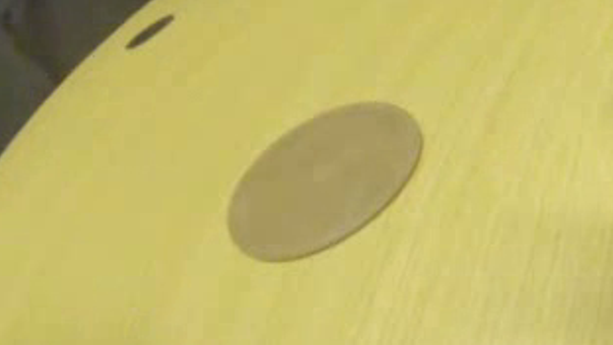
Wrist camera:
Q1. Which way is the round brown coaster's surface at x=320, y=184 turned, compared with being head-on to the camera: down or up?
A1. Up.

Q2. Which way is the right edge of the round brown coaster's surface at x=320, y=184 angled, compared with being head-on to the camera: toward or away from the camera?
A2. Toward the camera.

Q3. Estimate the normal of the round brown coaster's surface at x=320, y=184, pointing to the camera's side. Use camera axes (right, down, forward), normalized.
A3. [-0.49, -0.67, -0.56]

